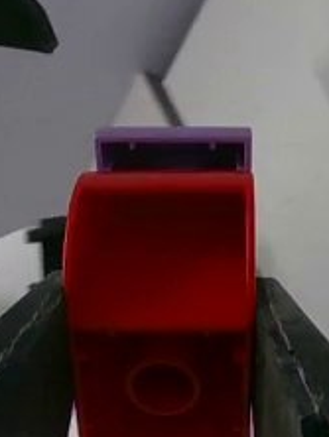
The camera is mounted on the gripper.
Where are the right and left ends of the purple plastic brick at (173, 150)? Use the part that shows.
(251, 151) and (95, 149)

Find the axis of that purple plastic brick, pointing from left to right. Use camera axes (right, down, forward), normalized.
(1.00, 0.02, -0.03)

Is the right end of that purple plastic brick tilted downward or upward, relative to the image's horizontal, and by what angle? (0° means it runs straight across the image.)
Down by 1°.

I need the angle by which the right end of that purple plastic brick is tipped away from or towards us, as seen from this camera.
Towards by 1°.

